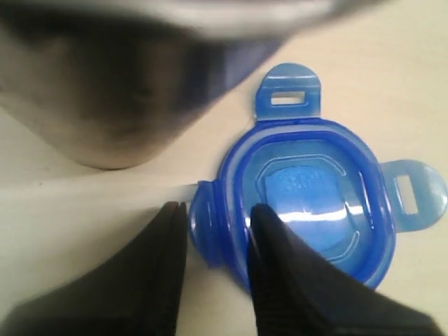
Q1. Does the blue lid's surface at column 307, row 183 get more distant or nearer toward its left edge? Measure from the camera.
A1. Nearer

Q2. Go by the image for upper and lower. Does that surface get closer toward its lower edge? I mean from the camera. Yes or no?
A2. Yes

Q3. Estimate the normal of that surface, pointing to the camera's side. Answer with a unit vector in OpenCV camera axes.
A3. (0.30, -0.22, -0.93)

